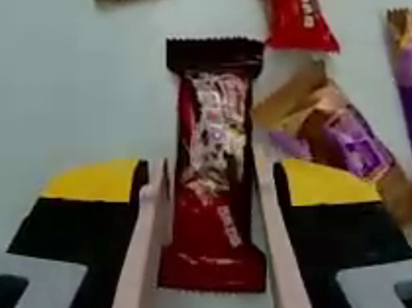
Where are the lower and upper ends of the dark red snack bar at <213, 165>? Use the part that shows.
<208, 291> and <218, 37>
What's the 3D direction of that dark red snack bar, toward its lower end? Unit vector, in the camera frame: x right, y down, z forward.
(-0.04, 0.99, -0.10)
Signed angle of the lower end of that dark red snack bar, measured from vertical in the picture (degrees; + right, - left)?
-2
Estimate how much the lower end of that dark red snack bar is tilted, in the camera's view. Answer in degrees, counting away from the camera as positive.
-4
